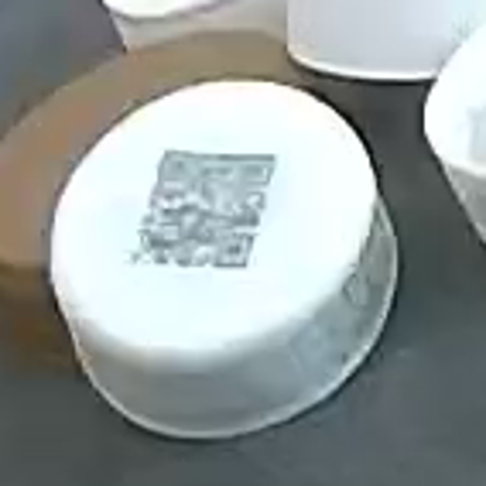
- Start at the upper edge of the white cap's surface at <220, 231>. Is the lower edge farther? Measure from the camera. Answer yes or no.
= no
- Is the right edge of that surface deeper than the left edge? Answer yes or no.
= no
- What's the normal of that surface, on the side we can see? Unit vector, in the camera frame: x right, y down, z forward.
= [-0.28, -0.58, -0.77]
